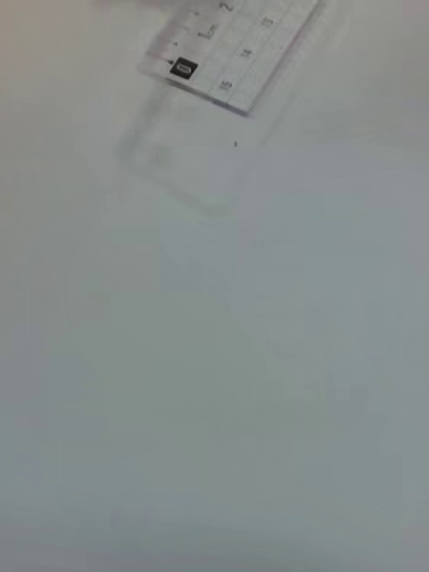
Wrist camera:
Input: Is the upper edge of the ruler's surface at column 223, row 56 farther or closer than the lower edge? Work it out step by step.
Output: Normal (right, down, forward): (0.09, -0.32, -0.94)
Result: farther
